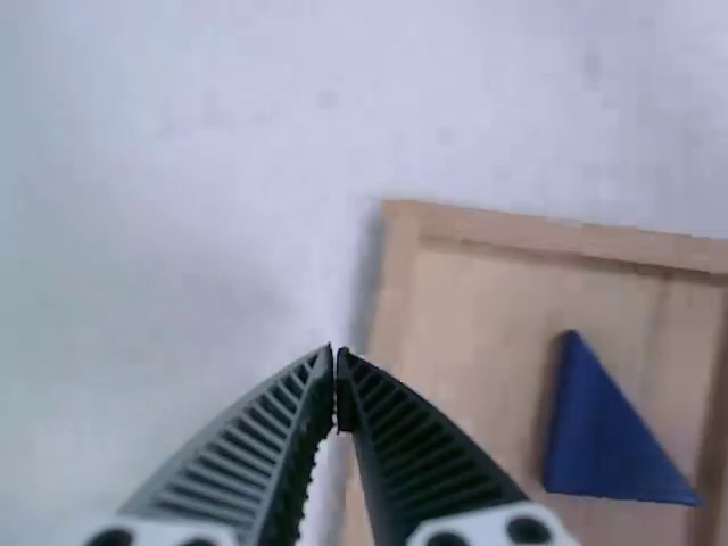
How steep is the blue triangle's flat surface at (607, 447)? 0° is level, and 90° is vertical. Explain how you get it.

Normal (right, down, forward): (-0.03, -0.03, -1.00)
Up: (0.00, 0.02, -1.00)
Result: 4°

